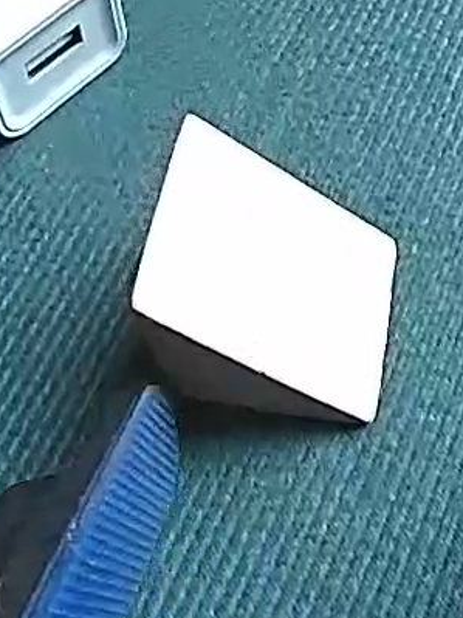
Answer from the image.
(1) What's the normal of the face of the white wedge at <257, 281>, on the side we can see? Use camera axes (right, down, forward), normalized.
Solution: x=0.57, y=-0.23, z=-0.79
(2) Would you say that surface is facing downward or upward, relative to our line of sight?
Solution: Up.
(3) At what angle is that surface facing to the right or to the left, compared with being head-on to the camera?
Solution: Right by 38 degrees.
